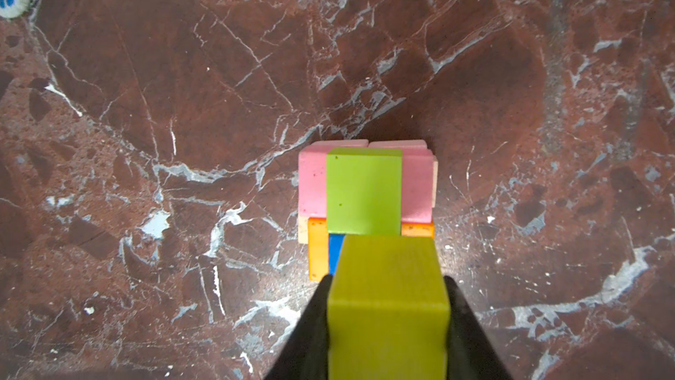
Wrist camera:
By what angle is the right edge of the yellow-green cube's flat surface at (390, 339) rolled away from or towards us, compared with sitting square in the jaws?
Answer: 4° towards us
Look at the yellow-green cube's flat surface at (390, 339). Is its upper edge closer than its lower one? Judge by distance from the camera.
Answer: yes
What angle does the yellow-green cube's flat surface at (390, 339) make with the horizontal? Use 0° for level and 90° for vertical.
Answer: 6°
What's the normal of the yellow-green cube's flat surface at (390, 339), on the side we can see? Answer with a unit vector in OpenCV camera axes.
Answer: (-0.20, 0.42, -0.88)
